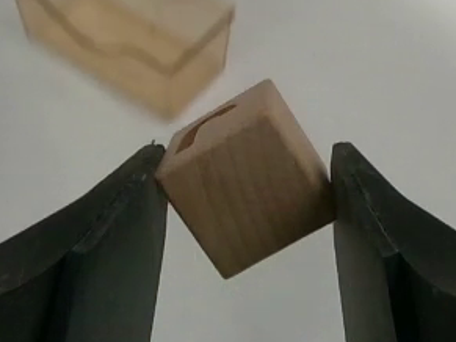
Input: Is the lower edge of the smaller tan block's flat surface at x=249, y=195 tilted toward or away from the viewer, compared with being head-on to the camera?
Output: Away
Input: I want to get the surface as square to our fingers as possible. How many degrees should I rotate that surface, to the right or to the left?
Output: Turn it left by 2 deg
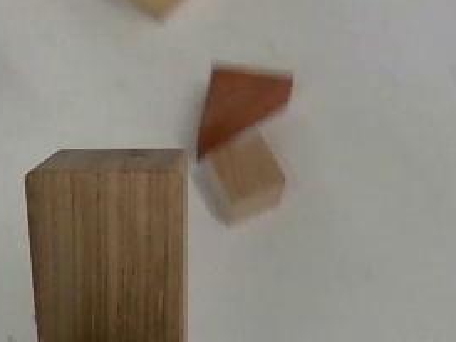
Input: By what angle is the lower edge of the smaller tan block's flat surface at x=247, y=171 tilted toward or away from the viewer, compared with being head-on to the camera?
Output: Toward by 24 deg
